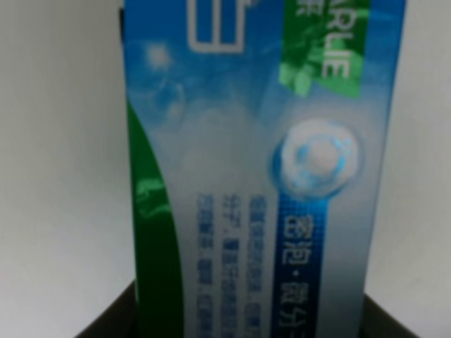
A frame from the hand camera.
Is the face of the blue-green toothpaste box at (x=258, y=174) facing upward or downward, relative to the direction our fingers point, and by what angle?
up by 6°

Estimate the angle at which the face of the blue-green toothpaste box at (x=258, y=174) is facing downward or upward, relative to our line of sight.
down by 17°

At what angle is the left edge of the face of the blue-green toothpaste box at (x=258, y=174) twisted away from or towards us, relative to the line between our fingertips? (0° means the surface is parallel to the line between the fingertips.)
away by 1°

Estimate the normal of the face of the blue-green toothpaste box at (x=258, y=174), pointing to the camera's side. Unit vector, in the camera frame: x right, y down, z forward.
(-0.03, 0.28, -0.96)

